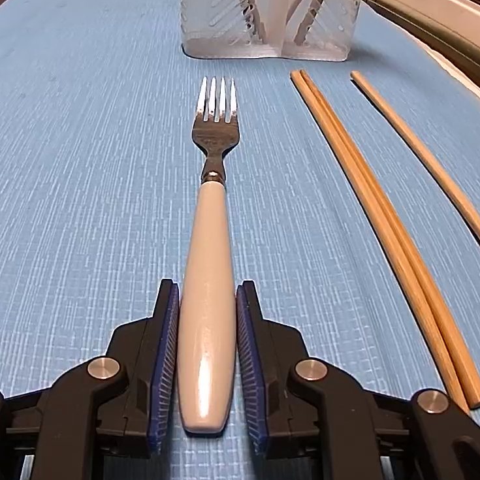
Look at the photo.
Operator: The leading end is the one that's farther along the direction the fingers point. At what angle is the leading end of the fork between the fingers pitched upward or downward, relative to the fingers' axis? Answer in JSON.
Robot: {"direction": "up", "degrees": 23}
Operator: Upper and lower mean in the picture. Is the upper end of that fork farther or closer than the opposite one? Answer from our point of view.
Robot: Farther.
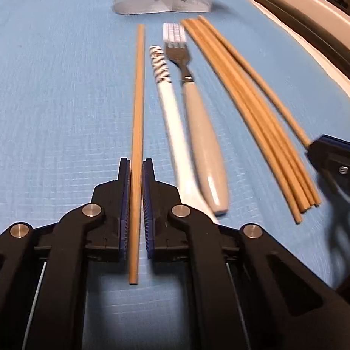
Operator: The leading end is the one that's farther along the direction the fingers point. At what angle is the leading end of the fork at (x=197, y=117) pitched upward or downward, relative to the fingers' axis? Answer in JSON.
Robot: {"direction": "up", "degrees": 28}
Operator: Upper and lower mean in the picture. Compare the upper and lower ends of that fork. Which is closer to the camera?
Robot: Lower.
